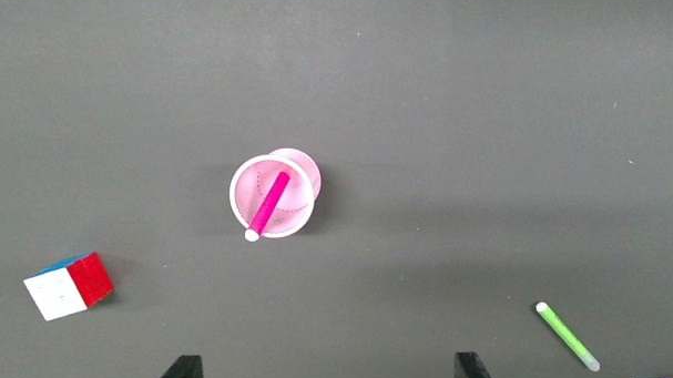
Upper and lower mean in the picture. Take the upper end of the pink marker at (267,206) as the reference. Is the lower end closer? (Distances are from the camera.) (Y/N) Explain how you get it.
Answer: Ends: lower (249,241); upper (286,172)
Axis, upper to lower (right, down, forward): (-0.30, 0.69, -0.66)
Result: Y
